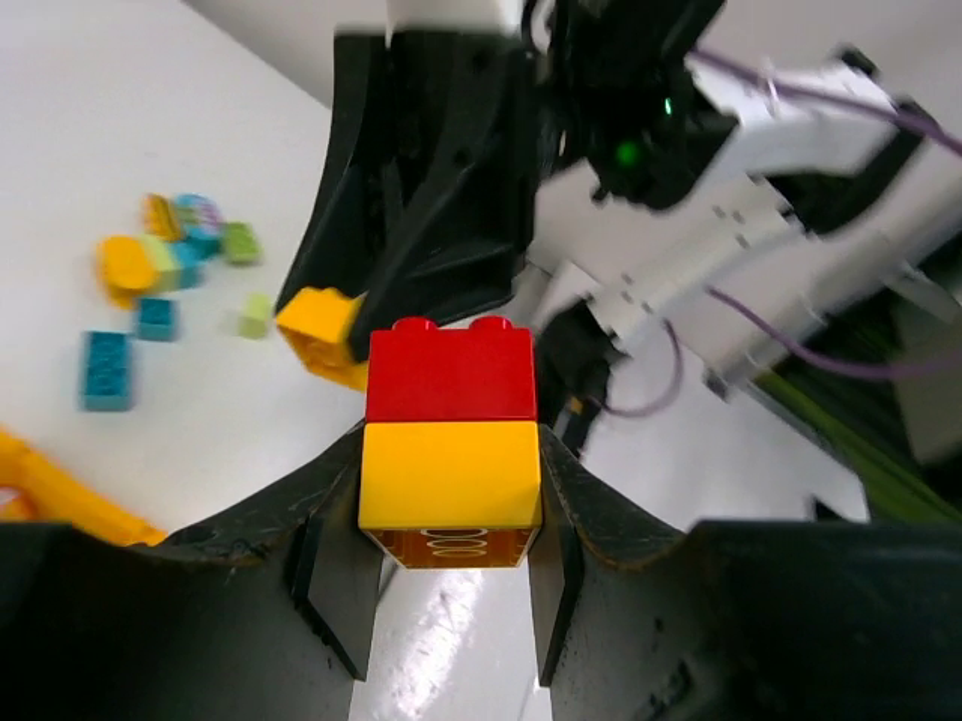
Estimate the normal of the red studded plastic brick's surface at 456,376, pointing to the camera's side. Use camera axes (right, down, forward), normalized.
[-0.01, -0.48, -0.88]

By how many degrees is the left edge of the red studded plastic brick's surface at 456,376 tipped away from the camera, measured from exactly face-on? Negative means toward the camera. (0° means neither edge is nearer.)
3

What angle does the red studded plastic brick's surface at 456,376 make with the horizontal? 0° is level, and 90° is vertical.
31°

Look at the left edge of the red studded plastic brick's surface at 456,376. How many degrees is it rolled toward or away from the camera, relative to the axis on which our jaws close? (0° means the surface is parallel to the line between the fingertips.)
1° away from the camera

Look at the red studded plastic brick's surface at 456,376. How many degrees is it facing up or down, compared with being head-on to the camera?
27° up

